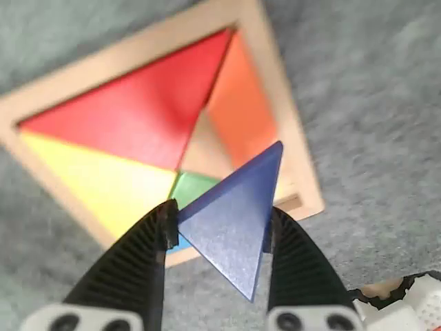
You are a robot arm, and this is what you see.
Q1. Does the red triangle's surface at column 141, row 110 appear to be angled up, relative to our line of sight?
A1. No

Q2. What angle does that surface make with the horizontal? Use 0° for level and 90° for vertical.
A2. 2 degrees

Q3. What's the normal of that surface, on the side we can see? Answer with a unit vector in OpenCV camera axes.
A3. x=0.06, y=0.60, z=-0.80

